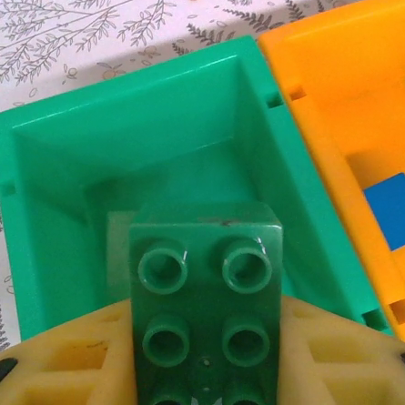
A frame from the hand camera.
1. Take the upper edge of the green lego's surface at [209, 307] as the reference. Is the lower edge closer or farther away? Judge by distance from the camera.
Farther away.
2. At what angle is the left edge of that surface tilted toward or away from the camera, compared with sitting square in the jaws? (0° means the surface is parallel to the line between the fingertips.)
2 degrees away.
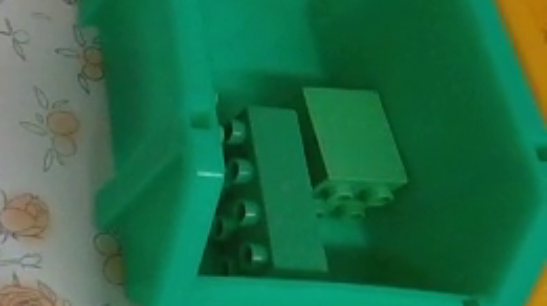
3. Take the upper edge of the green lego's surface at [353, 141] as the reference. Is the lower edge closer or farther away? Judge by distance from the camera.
Closer.
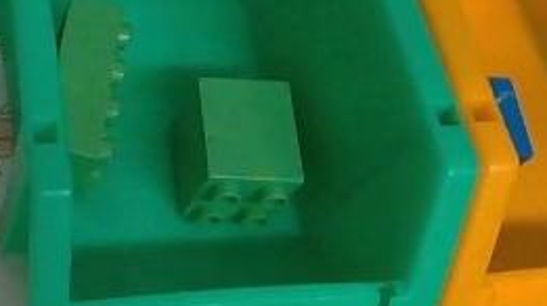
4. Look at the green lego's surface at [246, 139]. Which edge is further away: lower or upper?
Upper.
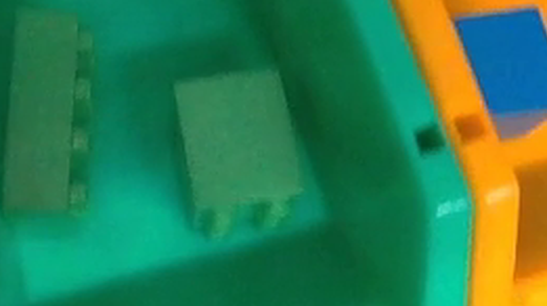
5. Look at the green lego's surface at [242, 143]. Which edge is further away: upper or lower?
Upper.
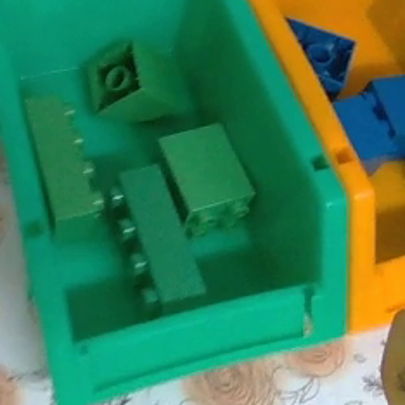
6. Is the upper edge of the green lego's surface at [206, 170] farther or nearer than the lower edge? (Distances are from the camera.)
Farther.
